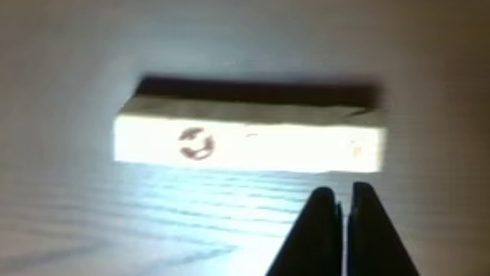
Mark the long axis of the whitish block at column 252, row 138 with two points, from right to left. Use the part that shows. column 383, row 144 and column 113, row 131
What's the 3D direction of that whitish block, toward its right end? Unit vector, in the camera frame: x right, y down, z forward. x=0.99, y=0.06, z=-0.09
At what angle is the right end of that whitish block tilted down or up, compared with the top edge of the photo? down by 3 degrees
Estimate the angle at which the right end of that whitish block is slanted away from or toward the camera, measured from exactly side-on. toward the camera by 5 degrees
